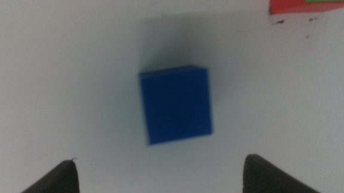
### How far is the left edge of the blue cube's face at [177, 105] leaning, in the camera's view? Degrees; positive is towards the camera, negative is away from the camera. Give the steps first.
Normal (right, down, forward): x=0.12, y=0.17, z=-0.98
Result: 8

